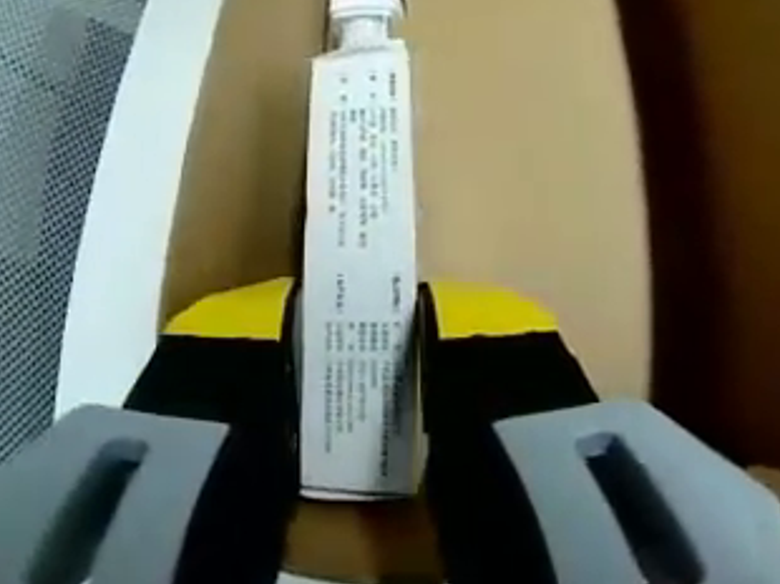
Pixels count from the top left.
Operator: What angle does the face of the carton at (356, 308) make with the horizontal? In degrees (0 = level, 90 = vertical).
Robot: 3°
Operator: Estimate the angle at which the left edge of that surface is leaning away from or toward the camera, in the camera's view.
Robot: 10° away from the camera
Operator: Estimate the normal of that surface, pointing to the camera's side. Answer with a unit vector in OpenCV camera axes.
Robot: (-0.11, -0.12, -0.99)
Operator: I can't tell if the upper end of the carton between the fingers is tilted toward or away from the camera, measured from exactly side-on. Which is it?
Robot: away from the camera
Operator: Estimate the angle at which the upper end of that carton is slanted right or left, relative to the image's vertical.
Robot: 2° right
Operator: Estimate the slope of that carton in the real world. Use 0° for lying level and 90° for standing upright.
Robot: 2°
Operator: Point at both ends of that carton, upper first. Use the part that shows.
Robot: (366, 40) and (350, 499)
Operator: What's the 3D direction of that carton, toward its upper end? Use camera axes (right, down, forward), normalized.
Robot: (0.01, -0.99, 0.12)
